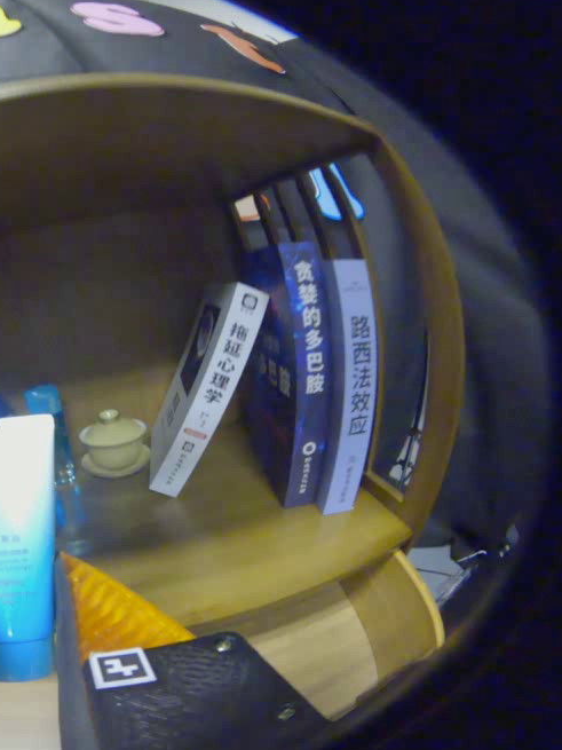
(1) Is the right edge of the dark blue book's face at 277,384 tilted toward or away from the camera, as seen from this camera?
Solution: toward
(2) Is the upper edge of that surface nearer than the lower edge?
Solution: yes
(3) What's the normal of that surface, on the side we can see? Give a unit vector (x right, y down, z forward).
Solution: [-0.94, 0.11, -0.33]
